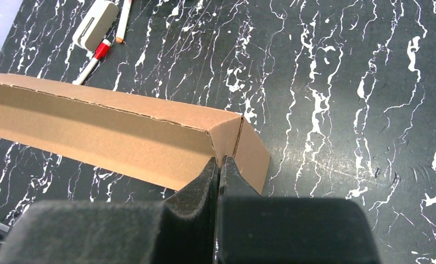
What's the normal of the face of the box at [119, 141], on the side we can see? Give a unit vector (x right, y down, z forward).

[-0.30, 0.00, -0.95]

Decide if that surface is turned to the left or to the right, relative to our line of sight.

left

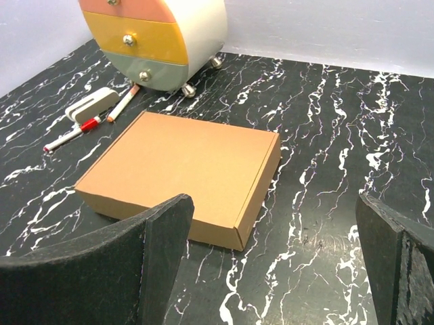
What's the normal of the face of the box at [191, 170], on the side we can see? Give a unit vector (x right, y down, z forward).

[-0.21, -0.66, -0.72]

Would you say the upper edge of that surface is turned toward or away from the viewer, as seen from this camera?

away

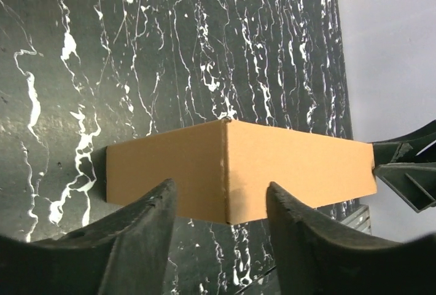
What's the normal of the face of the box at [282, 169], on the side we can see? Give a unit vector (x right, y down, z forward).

[0.67, -0.09, -0.74]

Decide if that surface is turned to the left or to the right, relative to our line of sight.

right

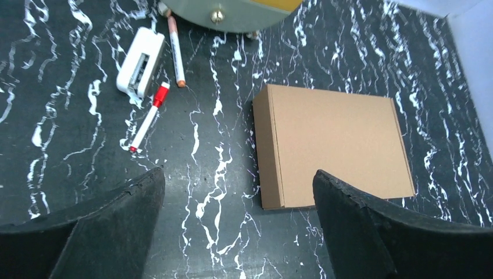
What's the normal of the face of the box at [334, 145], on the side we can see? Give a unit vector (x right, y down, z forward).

[0.36, -0.27, -0.89]

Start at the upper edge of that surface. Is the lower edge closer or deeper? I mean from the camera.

closer

